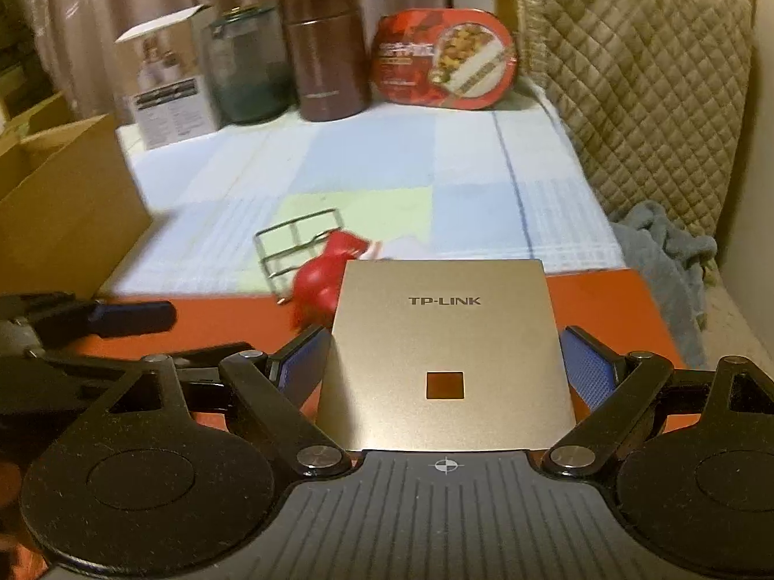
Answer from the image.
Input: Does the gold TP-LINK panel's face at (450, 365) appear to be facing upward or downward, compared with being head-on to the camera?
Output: up
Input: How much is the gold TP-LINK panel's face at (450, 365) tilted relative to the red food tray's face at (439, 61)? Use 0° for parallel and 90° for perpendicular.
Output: 72 degrees
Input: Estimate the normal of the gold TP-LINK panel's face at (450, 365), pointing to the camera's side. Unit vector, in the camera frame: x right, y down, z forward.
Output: [-0.11, -0.65, -0.75]
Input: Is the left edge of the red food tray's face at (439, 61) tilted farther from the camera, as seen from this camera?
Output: yep
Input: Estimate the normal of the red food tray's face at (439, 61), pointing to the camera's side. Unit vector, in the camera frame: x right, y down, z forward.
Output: [-0.51, 0.45, -0.73]
